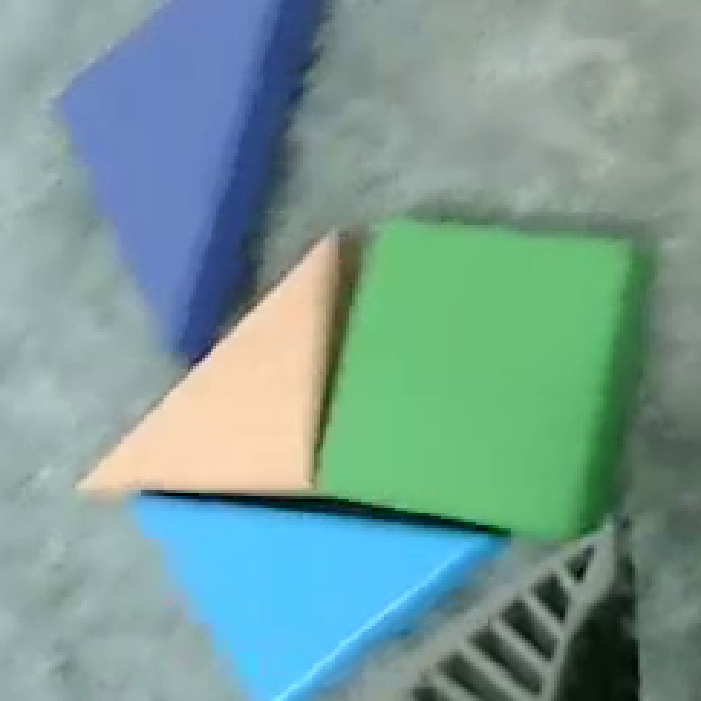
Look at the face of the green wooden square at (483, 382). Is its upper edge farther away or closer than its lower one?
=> Farther away
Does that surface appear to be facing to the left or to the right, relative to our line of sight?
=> Left
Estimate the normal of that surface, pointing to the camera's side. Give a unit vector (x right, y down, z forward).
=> (-0.51, -0.22, -0.83)
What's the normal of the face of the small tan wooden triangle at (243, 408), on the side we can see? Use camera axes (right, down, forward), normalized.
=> (-0.57, -0.27, -0.78)
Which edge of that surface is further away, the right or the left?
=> Left
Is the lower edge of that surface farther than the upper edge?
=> No
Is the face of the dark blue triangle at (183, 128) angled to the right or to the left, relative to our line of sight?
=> Left
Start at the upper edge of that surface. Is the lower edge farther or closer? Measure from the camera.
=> Closer
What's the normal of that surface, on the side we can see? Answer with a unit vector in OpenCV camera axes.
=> (-0.58, -0.11, -0.80)
